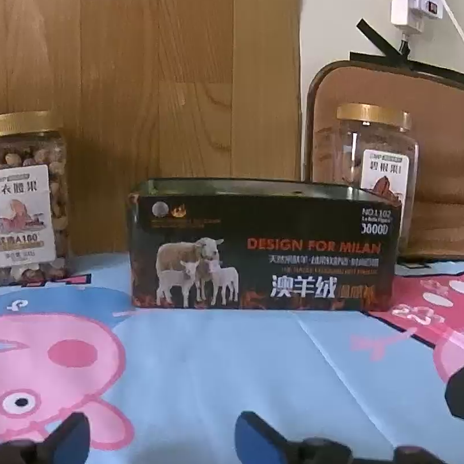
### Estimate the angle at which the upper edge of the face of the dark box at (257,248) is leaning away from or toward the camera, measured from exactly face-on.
14 deg toward.

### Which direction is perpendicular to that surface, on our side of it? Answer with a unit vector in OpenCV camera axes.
x=0.06, y=0.20, z=-0.98

